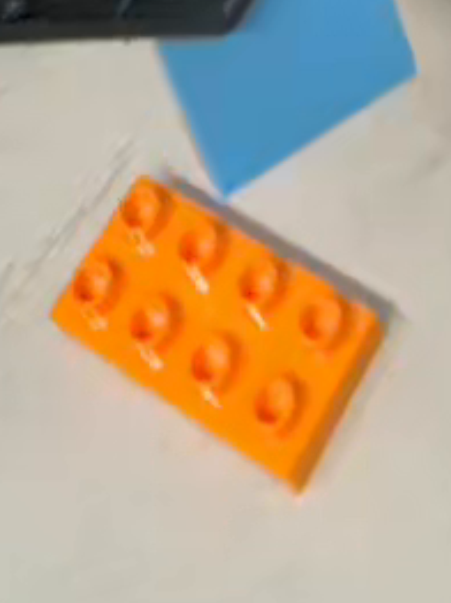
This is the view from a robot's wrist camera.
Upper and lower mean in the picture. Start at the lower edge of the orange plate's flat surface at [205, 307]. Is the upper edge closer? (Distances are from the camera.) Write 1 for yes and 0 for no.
0
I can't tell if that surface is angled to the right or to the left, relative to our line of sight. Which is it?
To the left
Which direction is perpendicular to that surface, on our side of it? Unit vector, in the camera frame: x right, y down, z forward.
[-0.34, -0.36, -0.87]
